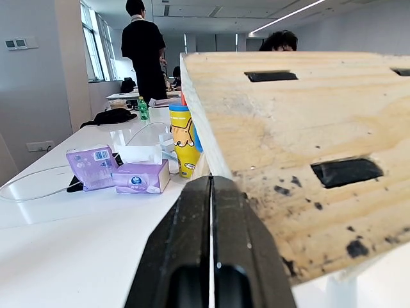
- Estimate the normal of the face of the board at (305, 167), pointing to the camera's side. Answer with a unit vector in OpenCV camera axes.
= (0.10, -0.62, -0.78)
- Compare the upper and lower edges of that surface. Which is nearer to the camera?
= Lower
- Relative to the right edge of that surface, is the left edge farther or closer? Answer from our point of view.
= Closer
